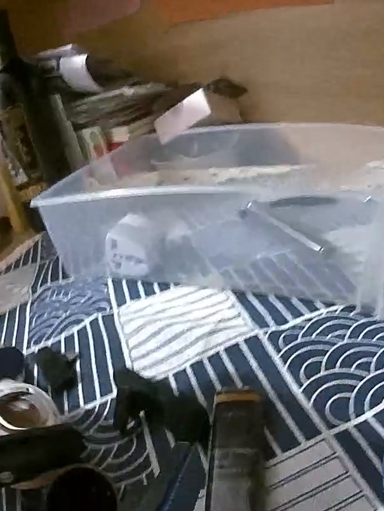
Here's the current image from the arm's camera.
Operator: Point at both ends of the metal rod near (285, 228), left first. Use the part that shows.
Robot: (247, 204) and (323, 253)
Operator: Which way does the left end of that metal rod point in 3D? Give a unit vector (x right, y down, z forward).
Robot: x=-0.85, y=-0.52, z=0.12
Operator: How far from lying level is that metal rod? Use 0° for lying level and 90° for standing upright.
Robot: 35 degrees.
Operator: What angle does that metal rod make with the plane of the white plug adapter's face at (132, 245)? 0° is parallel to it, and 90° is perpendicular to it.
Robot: 1 degree.
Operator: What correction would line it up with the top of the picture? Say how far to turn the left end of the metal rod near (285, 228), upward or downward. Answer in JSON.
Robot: {"turn": "down", "degrees": 33}
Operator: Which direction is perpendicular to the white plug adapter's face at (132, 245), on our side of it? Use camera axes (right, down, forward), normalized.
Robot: x=-0.43, y=0.58, z=-0.69
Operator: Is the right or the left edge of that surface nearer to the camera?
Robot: Right.
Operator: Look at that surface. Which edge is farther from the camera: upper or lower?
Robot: Lower.
